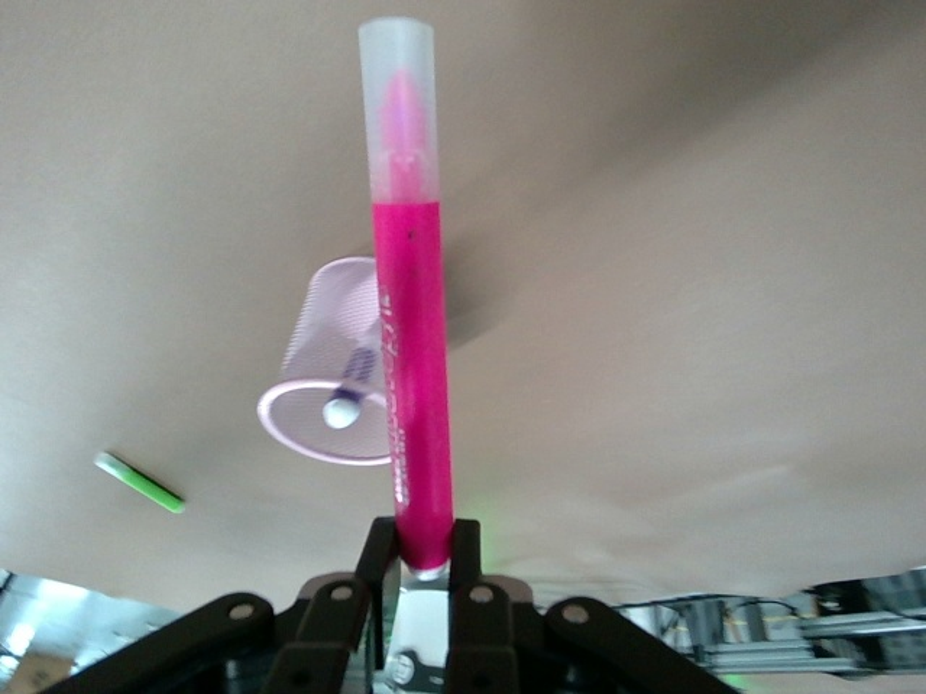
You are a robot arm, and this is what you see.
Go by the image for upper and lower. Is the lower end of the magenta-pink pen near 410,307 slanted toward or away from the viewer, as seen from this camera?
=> Away.
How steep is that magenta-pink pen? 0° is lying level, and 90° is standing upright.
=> 34°.
